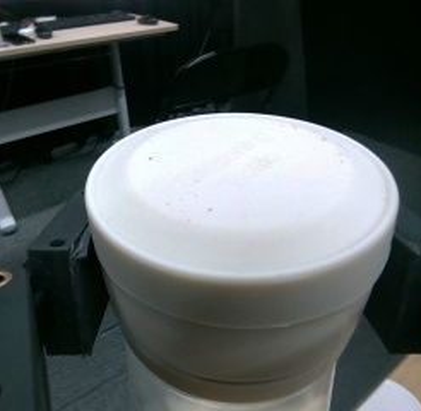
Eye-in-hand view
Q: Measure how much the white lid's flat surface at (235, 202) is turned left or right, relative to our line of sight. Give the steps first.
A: Normal (right, down, forward): (0.00, -0.76, -0.65)
Result: Right by 4°.
